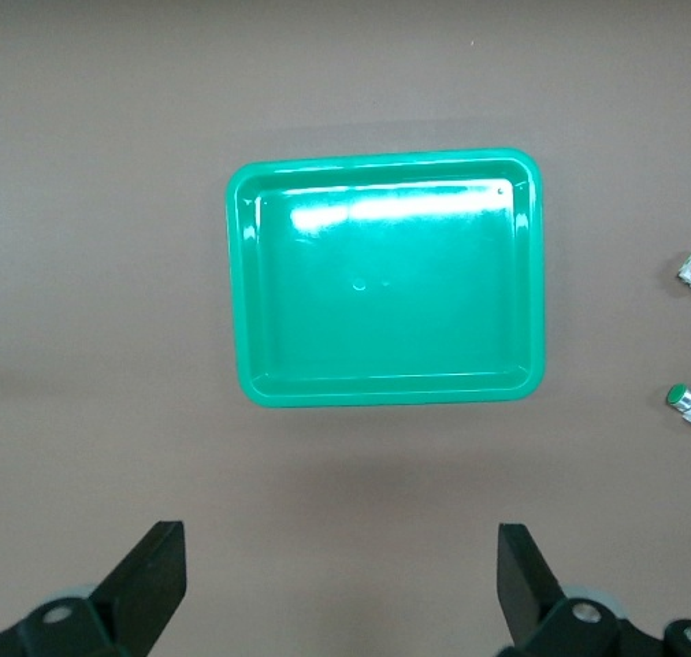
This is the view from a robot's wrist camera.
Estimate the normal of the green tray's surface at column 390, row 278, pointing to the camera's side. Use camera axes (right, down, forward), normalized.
[-0.12, 0.09, -0.99]

